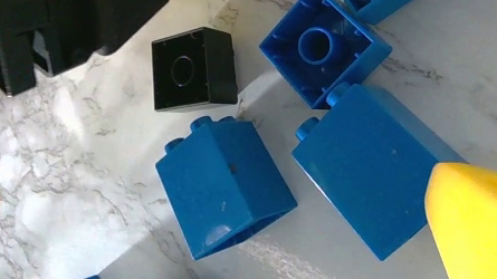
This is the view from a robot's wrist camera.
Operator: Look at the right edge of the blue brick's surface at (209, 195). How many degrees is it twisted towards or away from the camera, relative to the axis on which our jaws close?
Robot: 37 degrees towards the camera
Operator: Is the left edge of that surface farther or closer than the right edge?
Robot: farther
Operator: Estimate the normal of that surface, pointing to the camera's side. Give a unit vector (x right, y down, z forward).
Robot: (-0.54, 0.04, -0.84)
